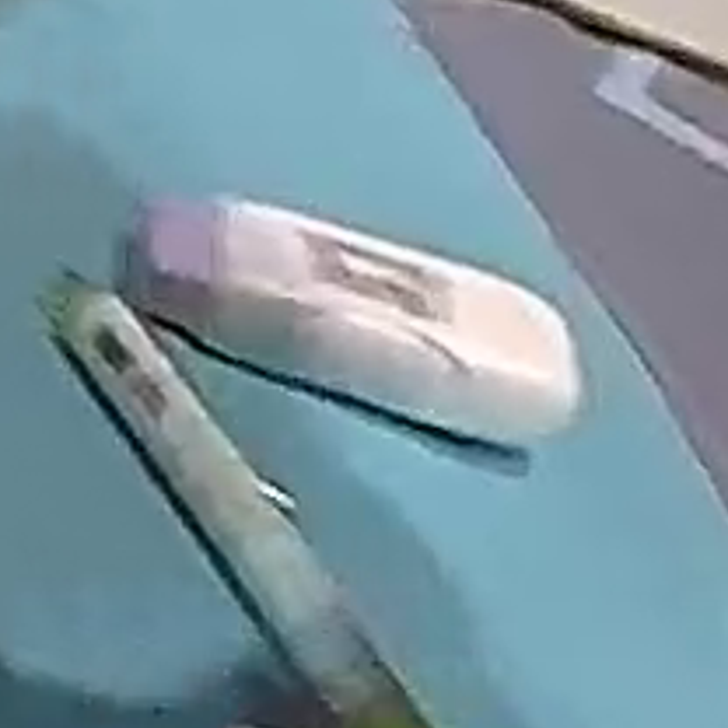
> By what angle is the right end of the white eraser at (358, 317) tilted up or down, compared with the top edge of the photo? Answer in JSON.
{"direction": "down", "degrees": 18}
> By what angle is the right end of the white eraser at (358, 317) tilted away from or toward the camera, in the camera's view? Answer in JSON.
{"direction": "away", "degrees": 20}
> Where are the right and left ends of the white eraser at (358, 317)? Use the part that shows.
(582, 392) and (131, 244)
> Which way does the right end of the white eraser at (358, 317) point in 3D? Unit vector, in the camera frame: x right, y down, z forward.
[0.90, 0.28, 0.34]
